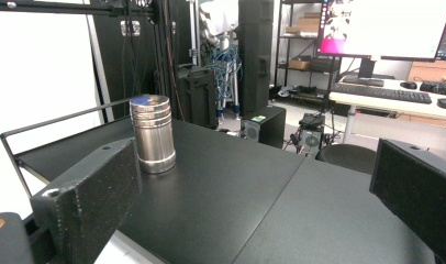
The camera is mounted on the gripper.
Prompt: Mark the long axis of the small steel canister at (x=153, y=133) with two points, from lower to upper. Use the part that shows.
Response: (x=160, y=172) and (x=146, y=94)

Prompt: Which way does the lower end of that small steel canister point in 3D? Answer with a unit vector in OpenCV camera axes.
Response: [0.05, 0.91, 0.41]

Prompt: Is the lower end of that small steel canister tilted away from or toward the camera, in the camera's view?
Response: Away from the camera

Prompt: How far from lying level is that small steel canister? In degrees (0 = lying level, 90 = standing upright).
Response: 87°

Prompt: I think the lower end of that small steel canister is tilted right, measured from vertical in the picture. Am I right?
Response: Yes

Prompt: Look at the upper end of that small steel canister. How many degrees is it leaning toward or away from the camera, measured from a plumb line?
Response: 1° away from the camera

